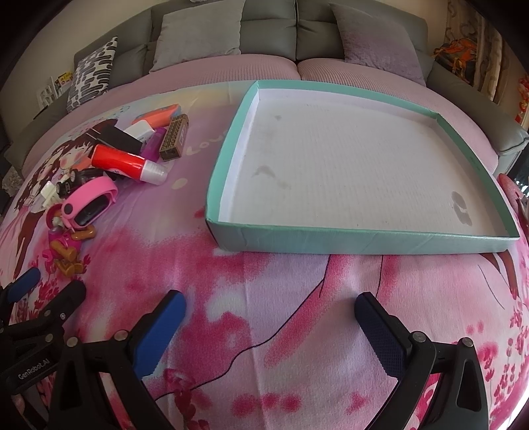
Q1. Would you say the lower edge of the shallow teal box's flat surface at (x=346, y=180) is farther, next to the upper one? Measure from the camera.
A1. No

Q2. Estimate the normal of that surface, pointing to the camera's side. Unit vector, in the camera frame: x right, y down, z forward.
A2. x=-0.06, y=-0.58, z=-0.81

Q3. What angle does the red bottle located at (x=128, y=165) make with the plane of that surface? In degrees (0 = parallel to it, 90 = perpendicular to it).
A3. 43 degrees

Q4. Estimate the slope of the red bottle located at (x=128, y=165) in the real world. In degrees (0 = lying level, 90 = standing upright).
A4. 41 degrees

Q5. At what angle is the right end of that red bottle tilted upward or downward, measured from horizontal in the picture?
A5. 19 degrees down

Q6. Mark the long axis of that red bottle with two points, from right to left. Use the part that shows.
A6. (x=165, y=178) and (x=92, y=152)

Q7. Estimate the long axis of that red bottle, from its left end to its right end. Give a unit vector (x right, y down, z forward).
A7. x=0.77, y=0.31, z=0.56

